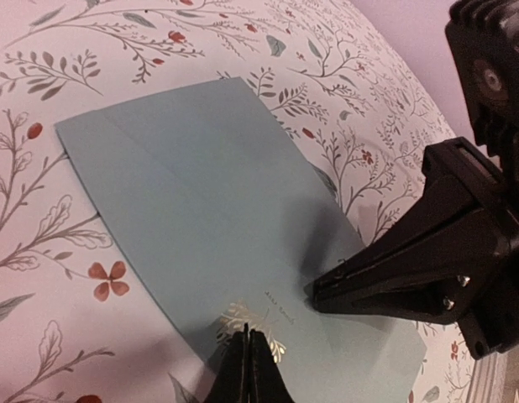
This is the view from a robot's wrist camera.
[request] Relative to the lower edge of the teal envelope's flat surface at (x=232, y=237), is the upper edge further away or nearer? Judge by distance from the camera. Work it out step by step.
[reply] Normal (right, down, forward): x=0.53, y=-0.40, z=-0.75
Result: further away
